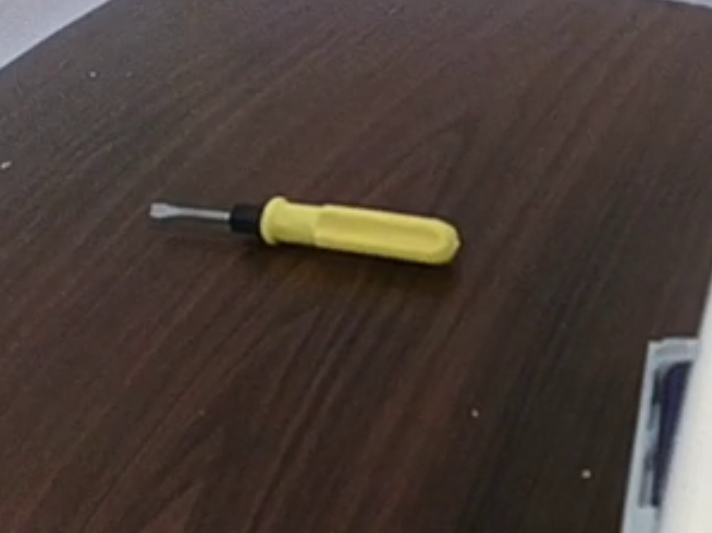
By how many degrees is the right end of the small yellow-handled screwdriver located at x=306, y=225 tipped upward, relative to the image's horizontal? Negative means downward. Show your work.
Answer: Ends: right x=459, y=245; left x=150, y=212
Result: -6
